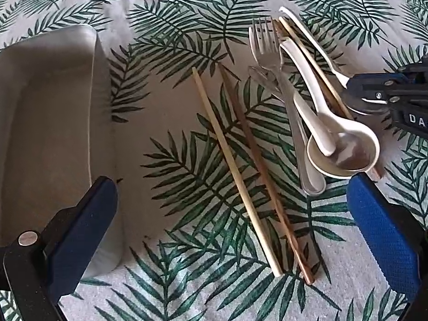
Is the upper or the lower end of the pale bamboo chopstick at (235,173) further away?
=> Upper
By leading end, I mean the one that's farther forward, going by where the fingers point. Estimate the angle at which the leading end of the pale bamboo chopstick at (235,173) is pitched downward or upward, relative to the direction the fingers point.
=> Up by 35°
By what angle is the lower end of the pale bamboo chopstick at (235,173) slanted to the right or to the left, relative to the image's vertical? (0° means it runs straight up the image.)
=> Right by 23°
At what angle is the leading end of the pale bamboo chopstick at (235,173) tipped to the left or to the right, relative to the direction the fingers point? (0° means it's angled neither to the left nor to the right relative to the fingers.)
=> Left by 24°
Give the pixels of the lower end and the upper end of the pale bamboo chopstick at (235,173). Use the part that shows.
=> (280,276) and (192,67)
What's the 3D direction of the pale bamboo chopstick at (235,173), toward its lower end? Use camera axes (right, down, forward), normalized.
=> x=0.31, y=0.84, z=-0.44
